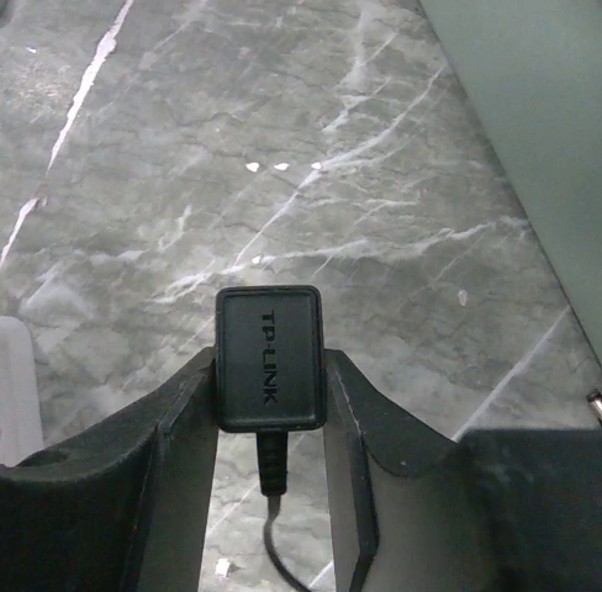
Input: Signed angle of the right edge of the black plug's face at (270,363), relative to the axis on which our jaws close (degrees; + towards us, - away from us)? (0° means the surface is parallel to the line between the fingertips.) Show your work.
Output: Normal (right, down, forward): [0.04, -0.17, -0.98]
Line between the fingertips: [1.00, 0.00, 0.01]
Result: -2
